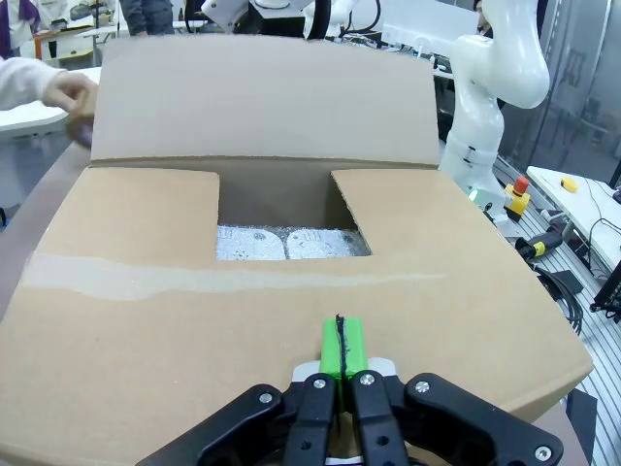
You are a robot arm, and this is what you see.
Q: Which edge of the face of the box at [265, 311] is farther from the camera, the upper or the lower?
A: The upper edge
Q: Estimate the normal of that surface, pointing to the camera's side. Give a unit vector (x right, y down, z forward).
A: (0.13, -0.79, -0.60)
